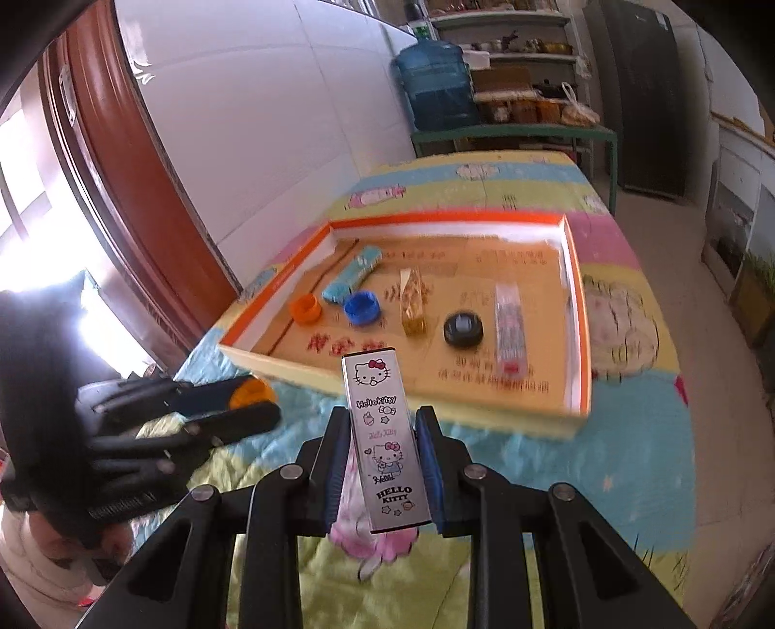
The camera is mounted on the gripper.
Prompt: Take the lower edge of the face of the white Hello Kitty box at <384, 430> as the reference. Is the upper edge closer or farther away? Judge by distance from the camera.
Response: Farther away.

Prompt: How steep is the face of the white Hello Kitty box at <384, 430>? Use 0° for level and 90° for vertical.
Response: 19°.

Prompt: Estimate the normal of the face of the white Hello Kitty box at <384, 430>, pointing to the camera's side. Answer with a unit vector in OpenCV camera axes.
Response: (-0.01, -0.59, -0.81)

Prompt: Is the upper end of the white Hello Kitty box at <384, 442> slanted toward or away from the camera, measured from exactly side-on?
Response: Away from the camera.

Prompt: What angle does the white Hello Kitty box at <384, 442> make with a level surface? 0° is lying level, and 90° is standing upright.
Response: 15°.

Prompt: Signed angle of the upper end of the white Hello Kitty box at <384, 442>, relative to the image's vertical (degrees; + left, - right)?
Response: 12

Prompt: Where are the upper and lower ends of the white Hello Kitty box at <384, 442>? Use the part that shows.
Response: <365, 351> and <404, 531>

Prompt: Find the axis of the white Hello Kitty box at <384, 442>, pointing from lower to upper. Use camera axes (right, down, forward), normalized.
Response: (-0.21, -0.79, 0.57)

